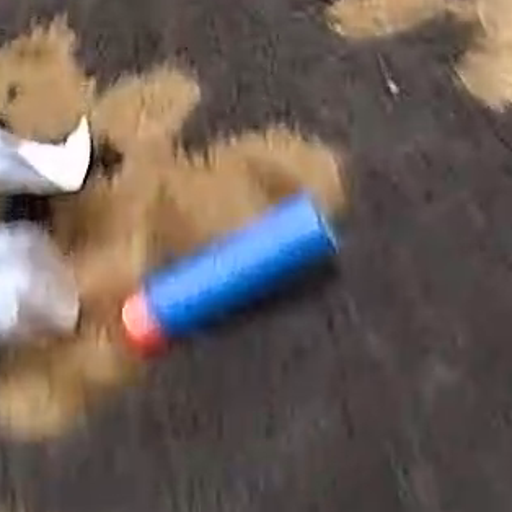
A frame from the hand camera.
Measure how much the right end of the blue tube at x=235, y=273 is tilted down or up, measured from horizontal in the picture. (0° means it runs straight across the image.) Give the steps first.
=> Ends: right x=326, y=221; left x=143, y=324
Result: 29 deg up
